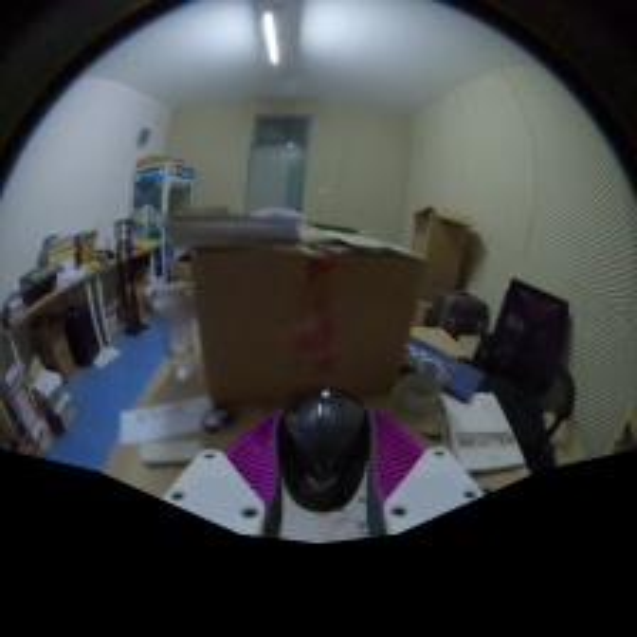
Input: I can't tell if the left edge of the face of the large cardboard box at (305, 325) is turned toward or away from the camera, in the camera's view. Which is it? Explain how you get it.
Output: Normal (right, down, forward): x=0.23, y=0.41, z=-0.88
Result: toward the camera
